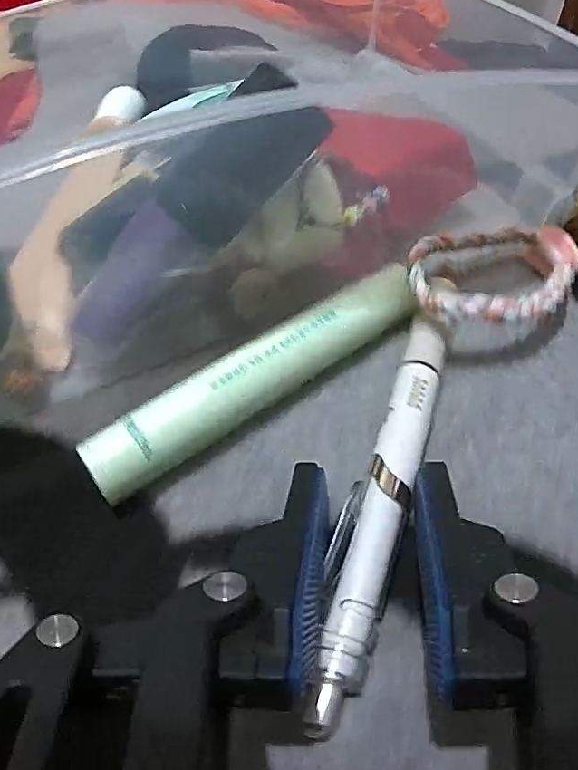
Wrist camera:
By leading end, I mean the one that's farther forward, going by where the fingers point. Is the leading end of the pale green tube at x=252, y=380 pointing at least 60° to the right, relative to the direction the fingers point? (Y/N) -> N
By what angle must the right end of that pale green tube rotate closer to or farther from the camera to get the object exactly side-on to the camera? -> Turn it 24° closer to the camera
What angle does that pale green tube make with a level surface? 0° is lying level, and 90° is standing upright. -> 0°
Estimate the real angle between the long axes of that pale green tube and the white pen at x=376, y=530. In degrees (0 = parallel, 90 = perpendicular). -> 32°
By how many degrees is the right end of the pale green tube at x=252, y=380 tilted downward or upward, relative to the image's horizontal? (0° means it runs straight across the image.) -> 31° up
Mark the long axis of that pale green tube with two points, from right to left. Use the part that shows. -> x=414, y=284 and x=92, y=478
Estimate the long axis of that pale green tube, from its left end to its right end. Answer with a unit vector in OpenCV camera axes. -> x=0.78, y=-0.49, z=0.40
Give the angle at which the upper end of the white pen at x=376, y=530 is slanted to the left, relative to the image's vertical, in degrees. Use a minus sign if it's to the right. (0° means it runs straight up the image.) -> -15
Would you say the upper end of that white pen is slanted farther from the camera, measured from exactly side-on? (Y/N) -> Y
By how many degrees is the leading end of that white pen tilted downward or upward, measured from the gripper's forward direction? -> 35° up
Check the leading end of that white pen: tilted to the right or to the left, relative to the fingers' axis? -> Right
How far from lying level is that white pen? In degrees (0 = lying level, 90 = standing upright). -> 5°
